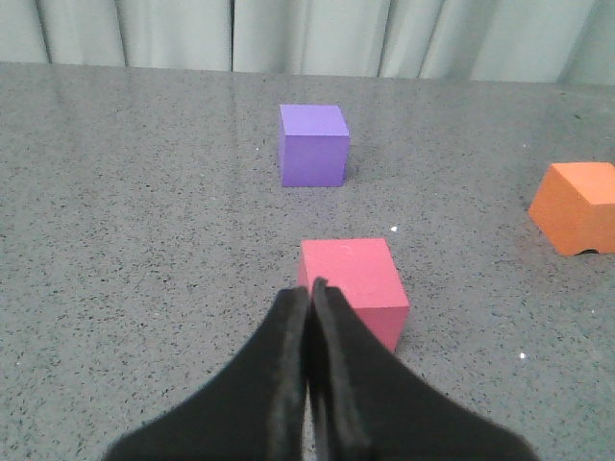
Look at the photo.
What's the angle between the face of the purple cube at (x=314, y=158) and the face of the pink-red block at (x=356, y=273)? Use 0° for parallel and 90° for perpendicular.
90 degrees.
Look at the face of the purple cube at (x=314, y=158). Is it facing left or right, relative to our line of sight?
Right.
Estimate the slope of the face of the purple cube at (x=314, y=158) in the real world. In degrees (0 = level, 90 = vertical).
90 degrees.
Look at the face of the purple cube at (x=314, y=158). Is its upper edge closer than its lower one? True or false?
True.
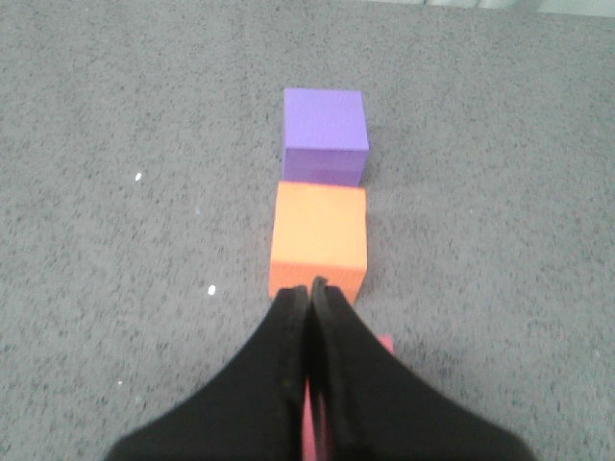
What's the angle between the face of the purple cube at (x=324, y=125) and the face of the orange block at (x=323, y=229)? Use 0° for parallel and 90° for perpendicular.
0 degrees.
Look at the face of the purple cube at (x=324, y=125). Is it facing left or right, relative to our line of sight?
Right.
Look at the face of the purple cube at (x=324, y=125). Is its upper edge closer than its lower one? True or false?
False.
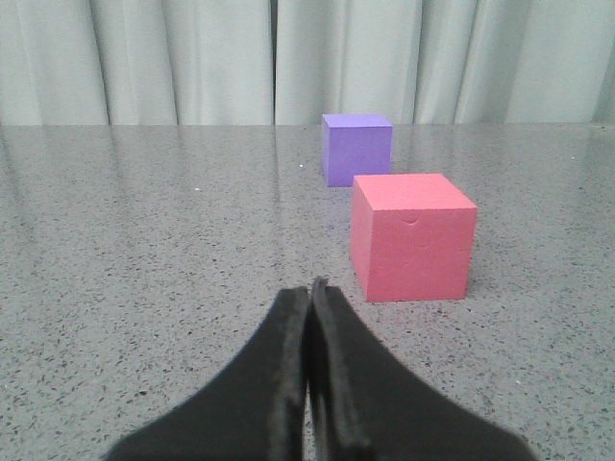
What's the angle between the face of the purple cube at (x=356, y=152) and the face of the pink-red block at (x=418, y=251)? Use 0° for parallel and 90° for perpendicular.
1 degree.
